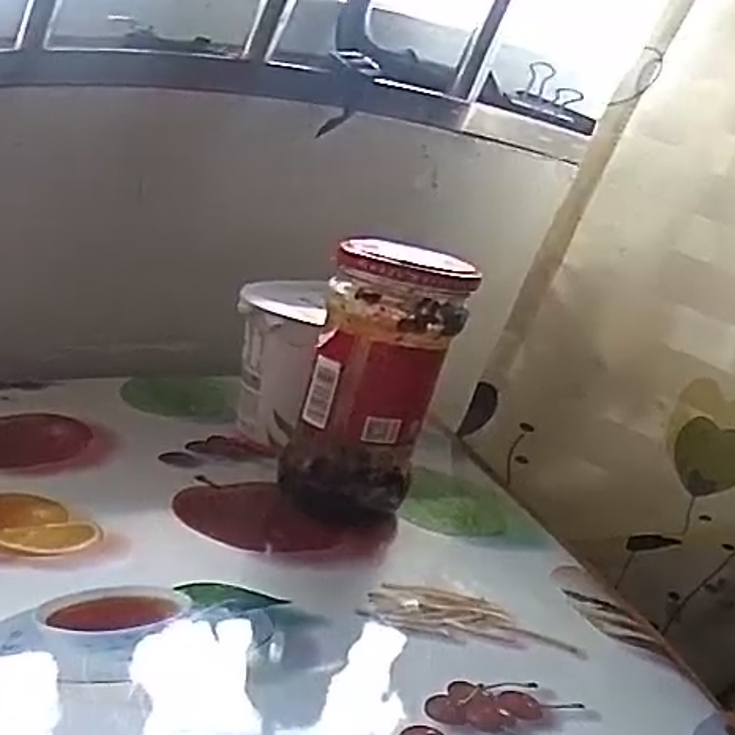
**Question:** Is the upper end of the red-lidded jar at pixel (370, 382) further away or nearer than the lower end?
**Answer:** nearer

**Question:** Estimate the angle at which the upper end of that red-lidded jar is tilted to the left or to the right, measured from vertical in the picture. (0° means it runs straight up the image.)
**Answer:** 16 degrees right

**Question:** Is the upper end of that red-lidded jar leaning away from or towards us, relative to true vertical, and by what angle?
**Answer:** 2 degrees away

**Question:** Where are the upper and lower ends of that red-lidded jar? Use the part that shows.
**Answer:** (411, 245) and (333, 521)

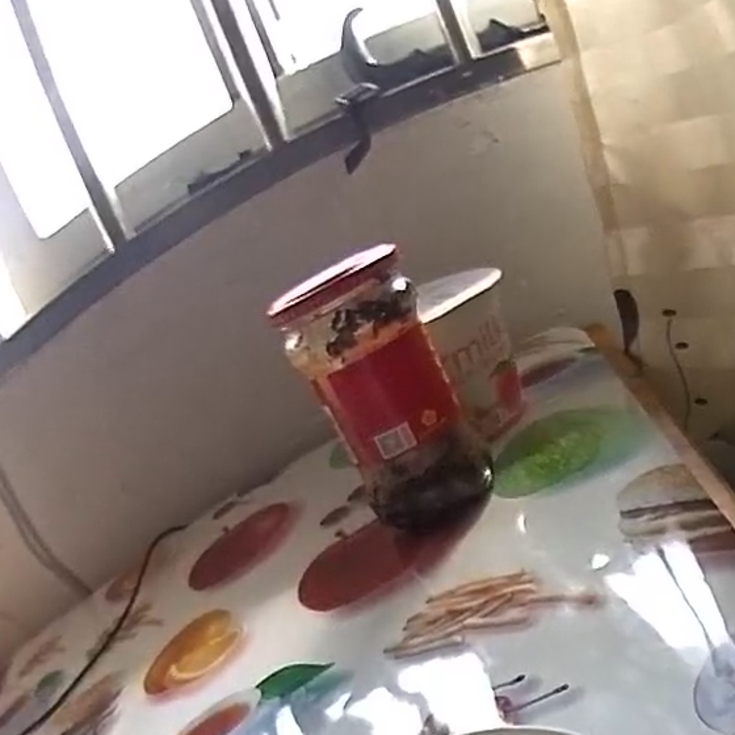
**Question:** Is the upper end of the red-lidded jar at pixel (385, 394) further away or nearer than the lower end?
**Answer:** nearer

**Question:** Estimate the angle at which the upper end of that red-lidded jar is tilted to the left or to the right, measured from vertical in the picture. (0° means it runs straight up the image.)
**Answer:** 24 degrees left

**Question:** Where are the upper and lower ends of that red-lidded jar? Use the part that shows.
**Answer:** (329, 267) and (444, 522)

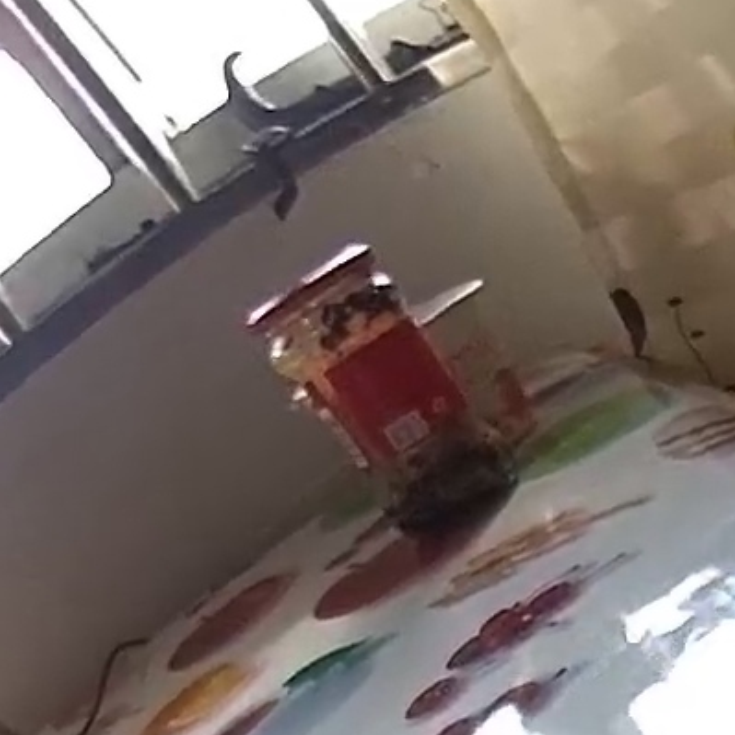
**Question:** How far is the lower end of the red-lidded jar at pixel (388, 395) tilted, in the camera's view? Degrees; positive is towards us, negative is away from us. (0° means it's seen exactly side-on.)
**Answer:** -6

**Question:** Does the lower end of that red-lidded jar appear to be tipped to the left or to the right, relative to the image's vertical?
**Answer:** right

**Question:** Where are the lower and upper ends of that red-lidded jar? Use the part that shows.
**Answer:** (473, 513) and (301, 279)

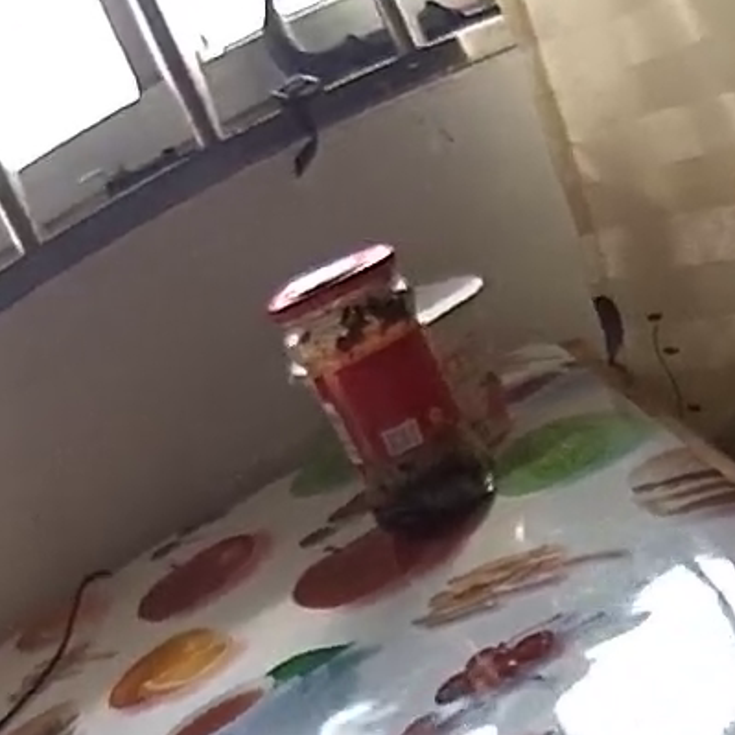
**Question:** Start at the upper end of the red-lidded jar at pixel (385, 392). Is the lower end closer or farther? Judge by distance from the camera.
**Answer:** farther

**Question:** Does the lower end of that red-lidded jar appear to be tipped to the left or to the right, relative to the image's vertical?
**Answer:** right

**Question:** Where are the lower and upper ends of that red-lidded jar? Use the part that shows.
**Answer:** (449, 521) and (323, 263)

